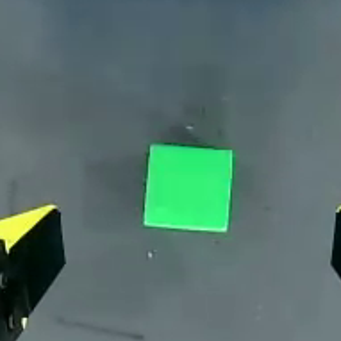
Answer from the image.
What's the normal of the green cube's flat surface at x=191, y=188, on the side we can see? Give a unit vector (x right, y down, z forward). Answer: (-0.06, -0.01, -1.00)
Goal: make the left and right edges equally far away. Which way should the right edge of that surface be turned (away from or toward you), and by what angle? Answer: 0 degrees
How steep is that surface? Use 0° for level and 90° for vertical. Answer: 1 degree
